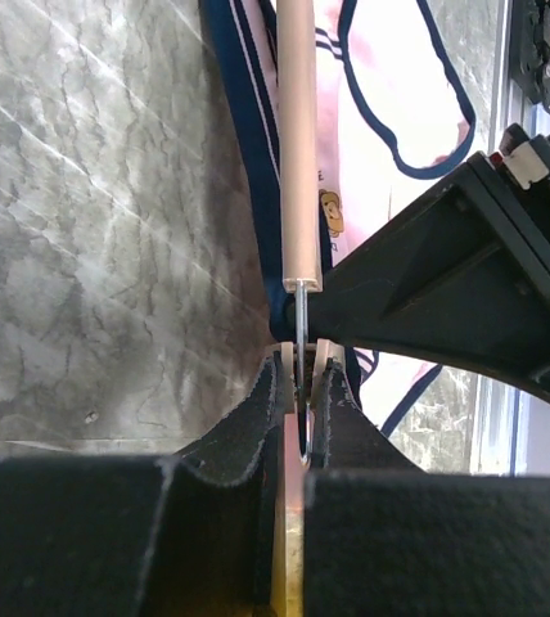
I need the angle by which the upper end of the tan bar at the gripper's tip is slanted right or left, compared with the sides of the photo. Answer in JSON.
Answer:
{"direction": "left", "degrees": 1}
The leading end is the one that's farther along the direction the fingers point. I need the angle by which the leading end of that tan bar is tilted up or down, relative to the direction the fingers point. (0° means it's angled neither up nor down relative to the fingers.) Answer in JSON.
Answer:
{"direction": "up", "degrees": 42}
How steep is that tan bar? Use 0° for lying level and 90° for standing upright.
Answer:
0 deg
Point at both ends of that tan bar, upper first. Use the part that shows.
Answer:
(294, 0) and (302, 291)
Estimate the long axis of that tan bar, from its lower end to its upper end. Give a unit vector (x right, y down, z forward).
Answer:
[-0.03, -1.00, -0.03]
